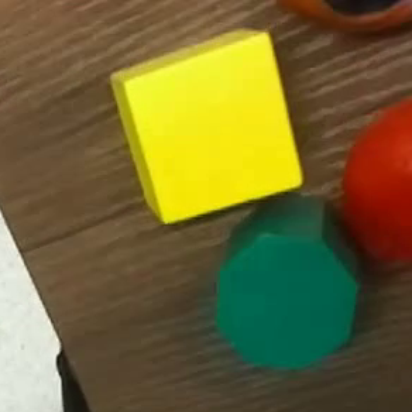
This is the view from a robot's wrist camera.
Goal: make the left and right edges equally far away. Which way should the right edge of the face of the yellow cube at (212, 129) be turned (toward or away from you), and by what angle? turn it 6 degrees away from me
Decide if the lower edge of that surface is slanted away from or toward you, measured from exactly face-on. away
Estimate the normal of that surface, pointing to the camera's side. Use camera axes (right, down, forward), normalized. x=-0.11, y=0.26, z=-0.96
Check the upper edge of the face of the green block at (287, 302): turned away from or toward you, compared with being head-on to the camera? toward
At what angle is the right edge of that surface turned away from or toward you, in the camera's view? 4 degrees toward
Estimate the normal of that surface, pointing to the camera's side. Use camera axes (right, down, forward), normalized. x=-0.13, y=0.23, z=-0.96
